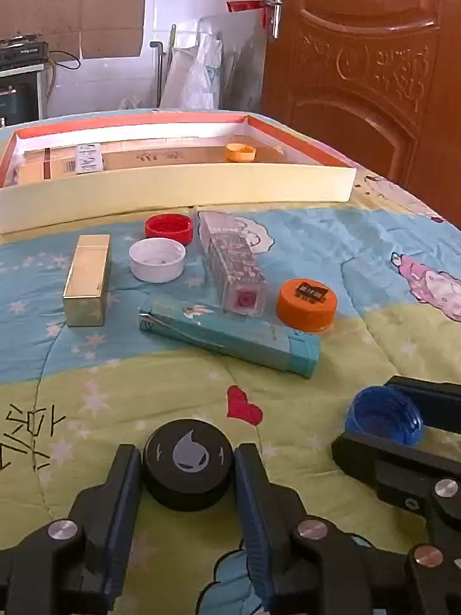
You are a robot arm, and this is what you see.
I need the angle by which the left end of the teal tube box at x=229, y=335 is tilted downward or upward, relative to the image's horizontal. Up by 16°
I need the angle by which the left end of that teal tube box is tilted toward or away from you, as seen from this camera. Away by 10°
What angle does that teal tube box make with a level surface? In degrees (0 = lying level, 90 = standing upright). 2°
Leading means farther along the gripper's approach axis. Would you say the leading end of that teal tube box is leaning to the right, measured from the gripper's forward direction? No
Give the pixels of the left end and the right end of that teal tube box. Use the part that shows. x=139, y=311 and x=318, y=361
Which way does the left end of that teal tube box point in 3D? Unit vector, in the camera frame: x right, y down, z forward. [-0.95, -0.25, 0.17]
